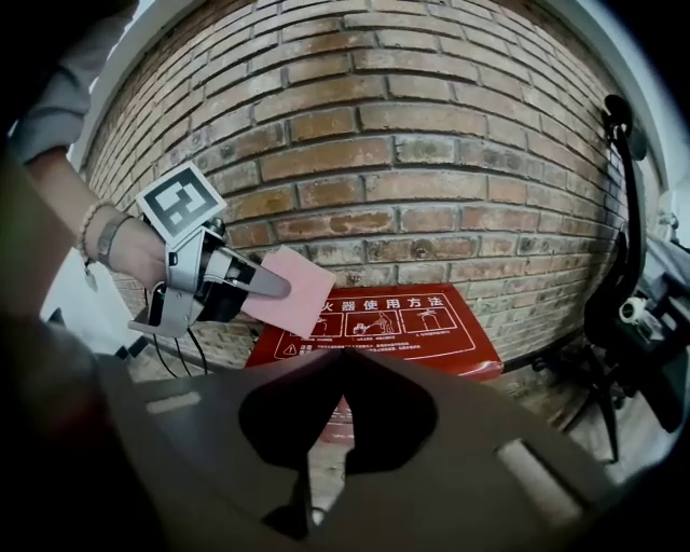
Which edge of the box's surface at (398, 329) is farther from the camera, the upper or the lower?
The upper edge.
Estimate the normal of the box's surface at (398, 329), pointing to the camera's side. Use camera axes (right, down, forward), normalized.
x=-0.11, y=-0.83, z=-0.55
